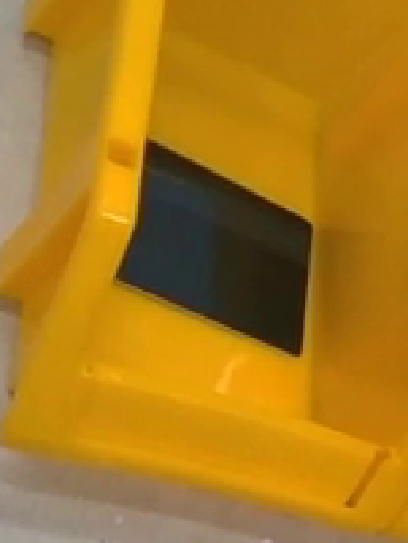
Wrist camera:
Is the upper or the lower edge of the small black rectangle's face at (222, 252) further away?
Upper.

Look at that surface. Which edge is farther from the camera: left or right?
Right.

